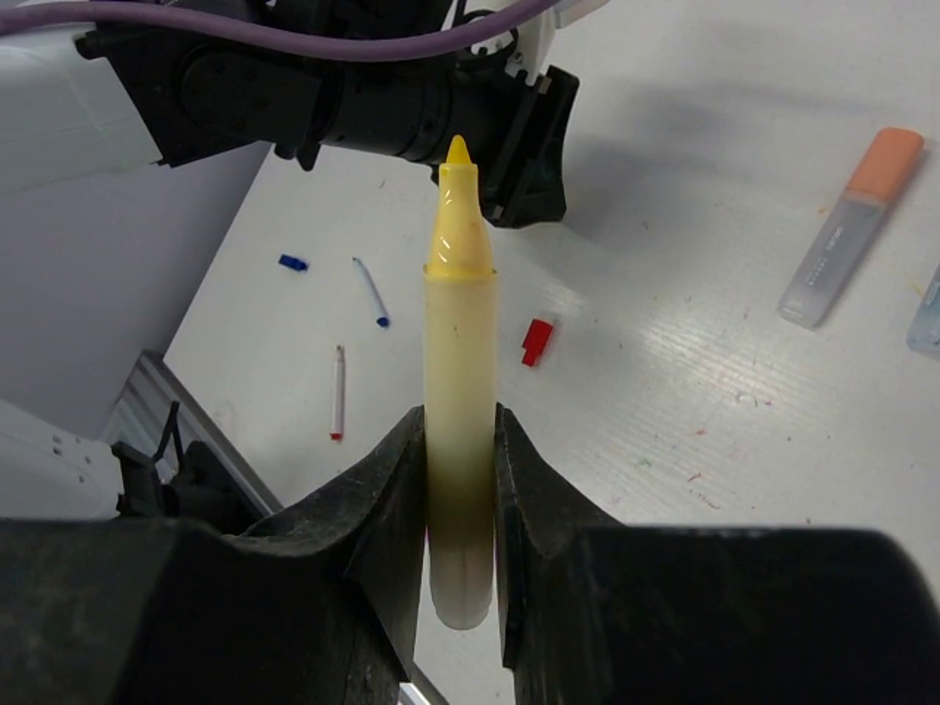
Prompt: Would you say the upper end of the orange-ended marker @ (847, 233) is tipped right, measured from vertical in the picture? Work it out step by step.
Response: Ends: upper (907, 130); lower (796, 323)
Result: Yes

